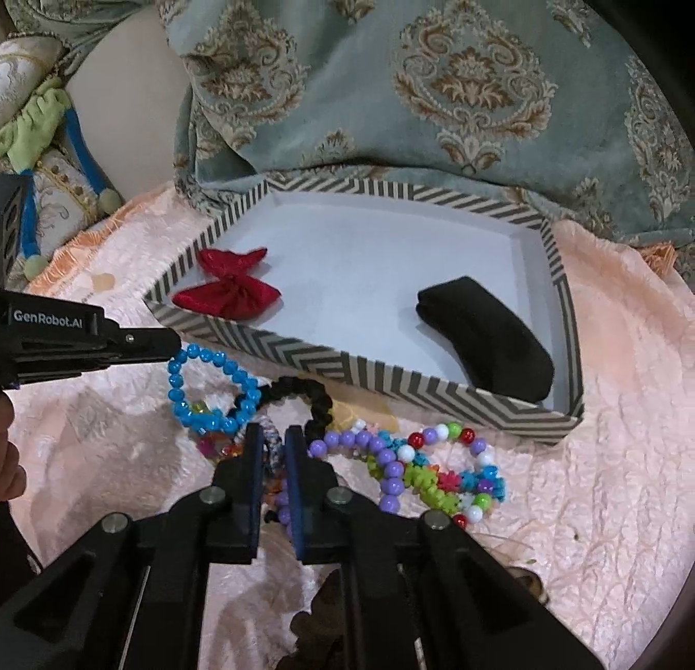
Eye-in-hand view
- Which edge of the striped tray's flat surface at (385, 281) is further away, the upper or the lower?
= Upper
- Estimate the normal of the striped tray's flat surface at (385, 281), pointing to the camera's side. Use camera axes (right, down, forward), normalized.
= x=-0.07, y=-0.63, z=-0.77
